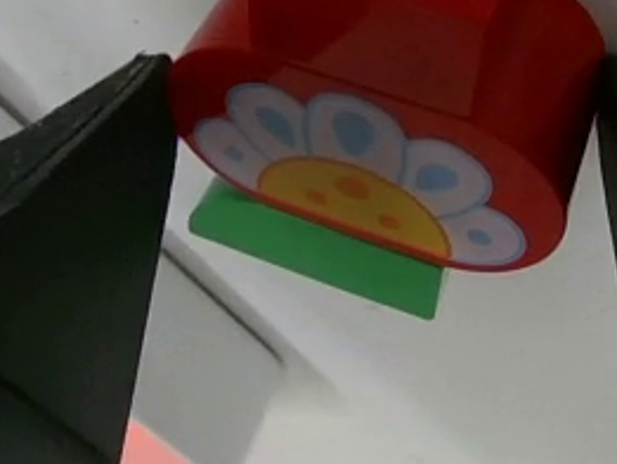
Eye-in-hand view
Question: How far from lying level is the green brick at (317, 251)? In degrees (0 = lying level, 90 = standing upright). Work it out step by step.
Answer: Ends: right (440, 296); left (194, 206)
Axis, left to right (right, down, forward): [0.91, 0.33, -0.23]
Up: [-0.40, 0.79, -0.46]
Result: 0°

